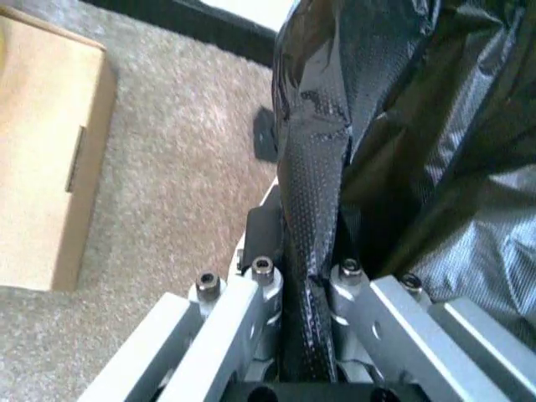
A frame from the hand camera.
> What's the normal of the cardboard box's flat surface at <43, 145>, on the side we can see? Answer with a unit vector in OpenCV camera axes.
(0.35, -0.22, -0.91)
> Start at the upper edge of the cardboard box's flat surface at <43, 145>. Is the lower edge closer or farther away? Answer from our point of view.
closer
